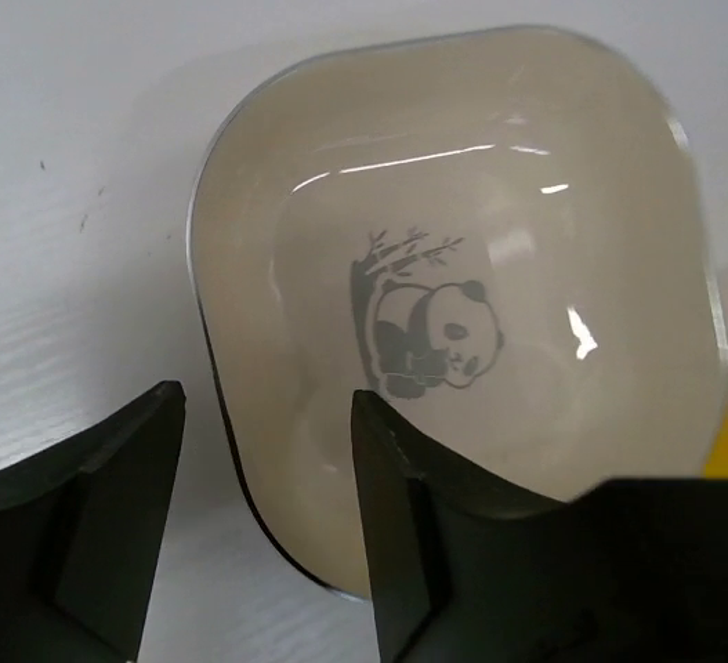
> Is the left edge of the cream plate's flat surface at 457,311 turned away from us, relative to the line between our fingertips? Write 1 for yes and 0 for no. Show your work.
Normal (right, down, forward): [0.32, 0.01, -0.95]
Line between the fingertips: [0.99, 0.01, 0.14]
Result: 0
